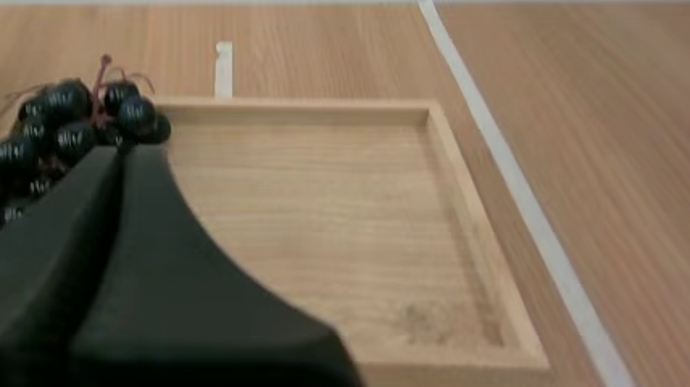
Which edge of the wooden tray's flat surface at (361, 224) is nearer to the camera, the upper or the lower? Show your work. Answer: Normal (right, down, forward): x=0.10, y=-0.65, z=-0.75
Result: lower
